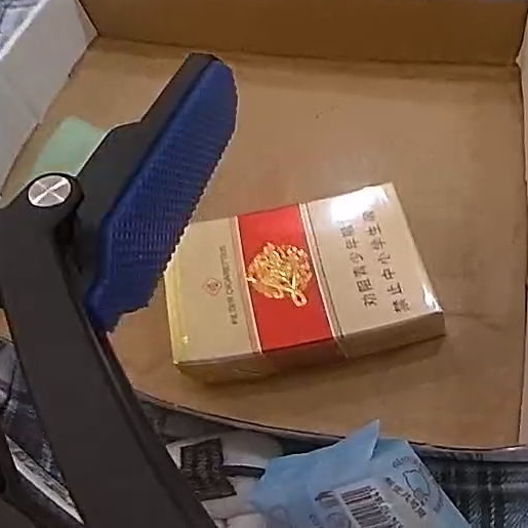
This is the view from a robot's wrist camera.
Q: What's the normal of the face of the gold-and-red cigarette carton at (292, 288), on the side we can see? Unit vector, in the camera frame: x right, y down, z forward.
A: x=-0.24, y=-0.42, z=-0.87
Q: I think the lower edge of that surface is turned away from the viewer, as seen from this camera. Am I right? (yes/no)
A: No
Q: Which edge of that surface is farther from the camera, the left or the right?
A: The left edge
